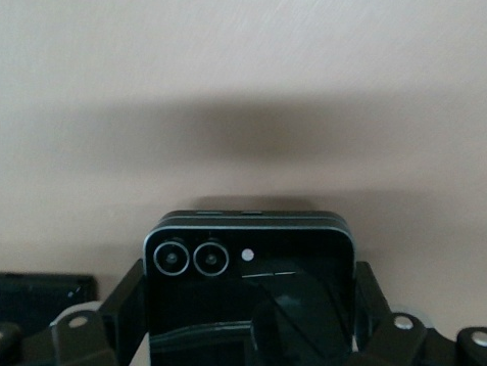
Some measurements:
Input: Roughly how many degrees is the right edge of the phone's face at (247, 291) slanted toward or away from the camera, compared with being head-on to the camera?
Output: 4° toward.
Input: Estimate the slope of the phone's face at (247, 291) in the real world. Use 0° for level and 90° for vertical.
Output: 6°.
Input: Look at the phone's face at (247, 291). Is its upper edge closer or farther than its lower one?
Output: Closer.
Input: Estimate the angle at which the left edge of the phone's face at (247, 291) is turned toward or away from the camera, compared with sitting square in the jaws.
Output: 1° toward.
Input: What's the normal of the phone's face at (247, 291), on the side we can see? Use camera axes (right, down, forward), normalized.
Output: x=-0.08, y=0.22, z=-0.97
